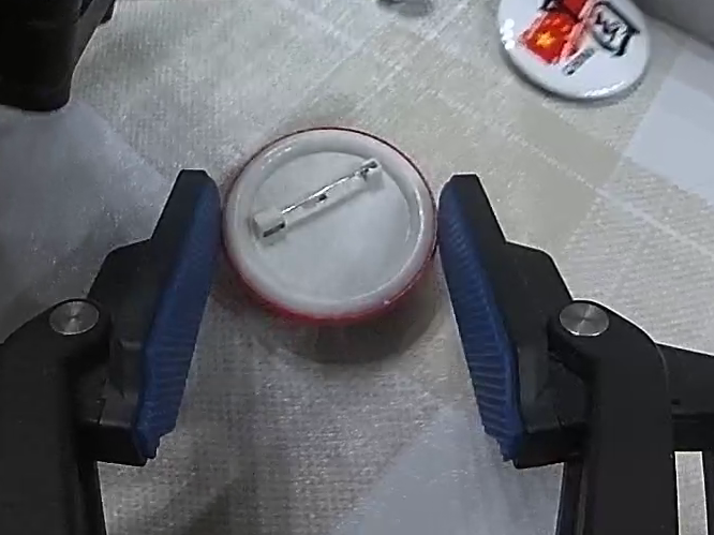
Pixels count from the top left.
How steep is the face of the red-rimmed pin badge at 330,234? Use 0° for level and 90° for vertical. 8 degrees
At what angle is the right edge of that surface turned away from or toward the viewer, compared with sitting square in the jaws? Toward by 1 degree
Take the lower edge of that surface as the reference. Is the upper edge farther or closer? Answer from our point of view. Farther
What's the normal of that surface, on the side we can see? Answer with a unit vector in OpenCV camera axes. [0.02, -0.25, -0.97]
